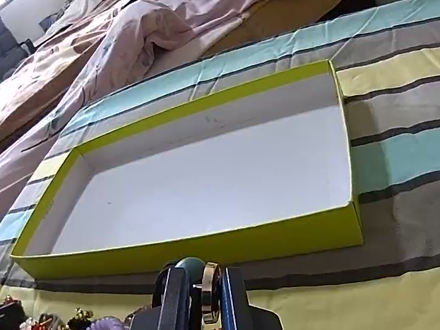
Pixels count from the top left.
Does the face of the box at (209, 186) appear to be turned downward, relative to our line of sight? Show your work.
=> Normal (right, down, forward): (-0.43, -0.69, -0.58)
Result: No.
